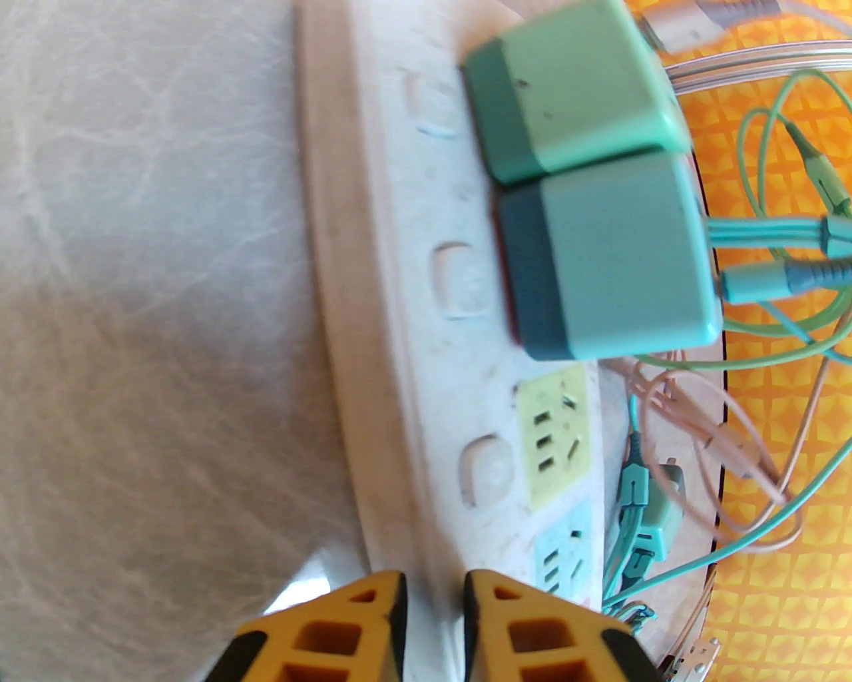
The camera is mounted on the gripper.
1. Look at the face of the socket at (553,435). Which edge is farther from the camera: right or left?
Right
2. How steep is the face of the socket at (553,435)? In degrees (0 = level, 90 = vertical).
3°
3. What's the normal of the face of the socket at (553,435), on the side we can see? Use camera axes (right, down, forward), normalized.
(0.69, -0.08, -0.72)
